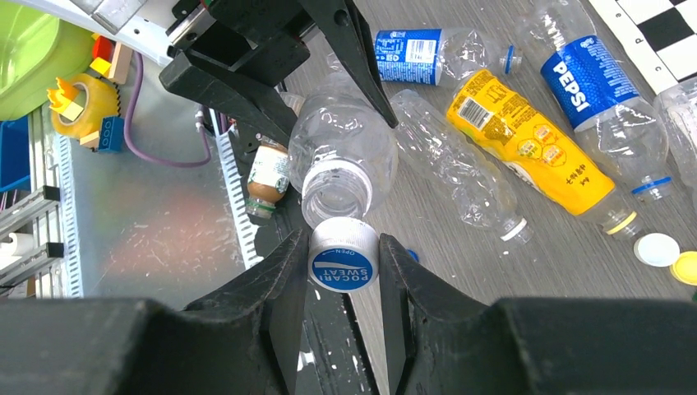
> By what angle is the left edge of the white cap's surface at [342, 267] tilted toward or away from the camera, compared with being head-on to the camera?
6° away
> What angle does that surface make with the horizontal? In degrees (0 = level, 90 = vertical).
46°
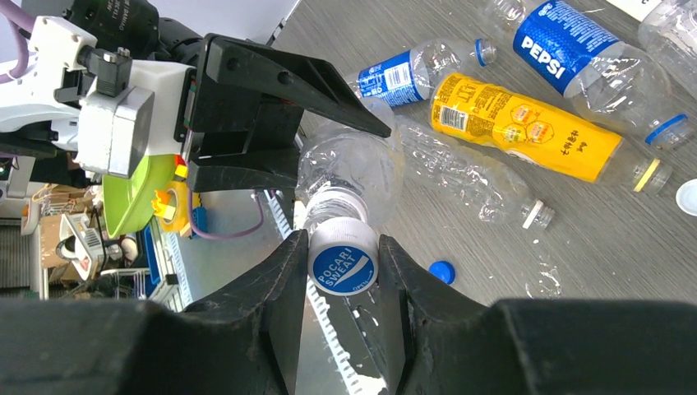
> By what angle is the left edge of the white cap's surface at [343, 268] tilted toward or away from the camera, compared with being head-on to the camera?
0°
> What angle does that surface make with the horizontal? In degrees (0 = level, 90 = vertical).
50°
